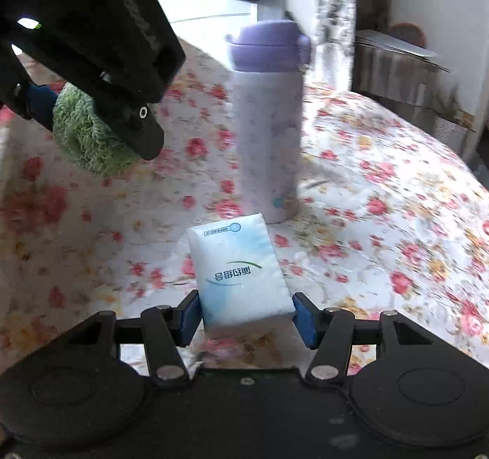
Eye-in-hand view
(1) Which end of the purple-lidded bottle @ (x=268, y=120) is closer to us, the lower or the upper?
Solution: upper
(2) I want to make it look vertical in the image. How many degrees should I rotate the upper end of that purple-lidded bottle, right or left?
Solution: 0 degrees
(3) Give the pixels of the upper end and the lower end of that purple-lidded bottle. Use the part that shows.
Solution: (x=266, y=18) and (x=267, y=224)
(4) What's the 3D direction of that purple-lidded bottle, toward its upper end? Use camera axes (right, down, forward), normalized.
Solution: (-0.04, -0.75, -0.66)
